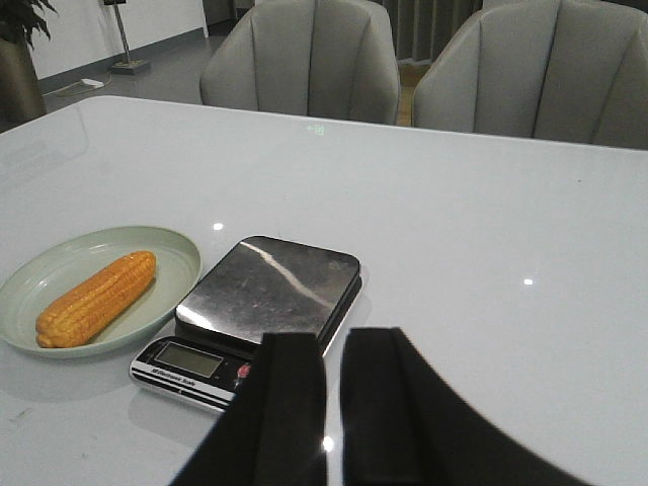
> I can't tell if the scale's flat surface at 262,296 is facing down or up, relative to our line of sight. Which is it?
Up.
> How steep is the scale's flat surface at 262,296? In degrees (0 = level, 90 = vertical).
1°.
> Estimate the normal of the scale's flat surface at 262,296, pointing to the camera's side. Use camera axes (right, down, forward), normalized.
(-0.04, -0.82, -0.57)
